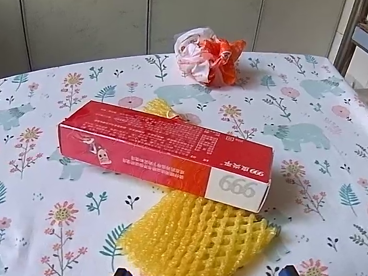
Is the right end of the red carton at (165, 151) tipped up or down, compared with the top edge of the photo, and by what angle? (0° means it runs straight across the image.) 15 degrees down.
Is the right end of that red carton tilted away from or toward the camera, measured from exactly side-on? Toward.
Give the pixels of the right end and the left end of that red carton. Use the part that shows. (271, 182) and (58, 123)
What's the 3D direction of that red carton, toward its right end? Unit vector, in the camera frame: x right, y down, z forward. (0.95, 0.26, -0.19)
